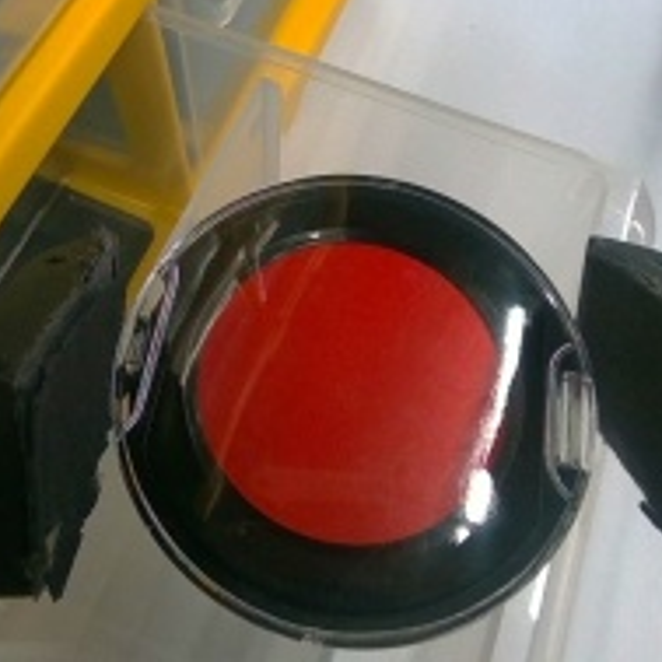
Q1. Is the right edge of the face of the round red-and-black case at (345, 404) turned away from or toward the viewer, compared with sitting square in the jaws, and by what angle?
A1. 0°

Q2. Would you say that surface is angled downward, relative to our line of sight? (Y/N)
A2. N

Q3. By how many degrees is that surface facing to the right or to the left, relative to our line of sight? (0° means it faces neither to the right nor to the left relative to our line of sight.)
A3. Right by 4°

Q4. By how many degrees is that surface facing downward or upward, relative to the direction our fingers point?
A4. Up by 44°

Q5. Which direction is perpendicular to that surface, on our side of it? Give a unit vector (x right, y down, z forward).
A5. (0.06, -0.32, -0.94)

